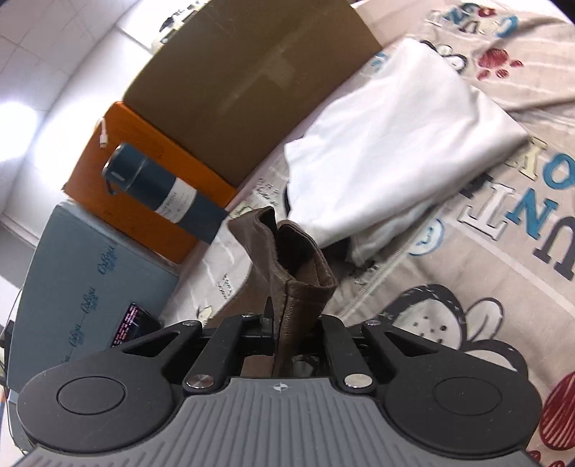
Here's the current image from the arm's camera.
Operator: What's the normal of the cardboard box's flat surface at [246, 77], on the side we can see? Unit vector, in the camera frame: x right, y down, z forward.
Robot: x=0.27, y=0.53, z=-0.80
